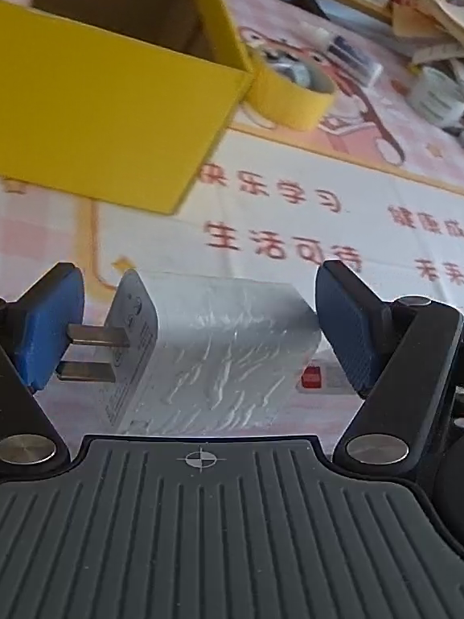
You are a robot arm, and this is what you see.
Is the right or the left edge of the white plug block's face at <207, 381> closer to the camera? the left edge
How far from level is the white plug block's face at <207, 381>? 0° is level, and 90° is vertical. 70 degrees
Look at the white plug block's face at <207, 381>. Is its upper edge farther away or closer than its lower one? closer
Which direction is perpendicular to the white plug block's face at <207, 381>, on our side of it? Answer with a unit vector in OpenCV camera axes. x=0.34, y=0.59, z=-0.74
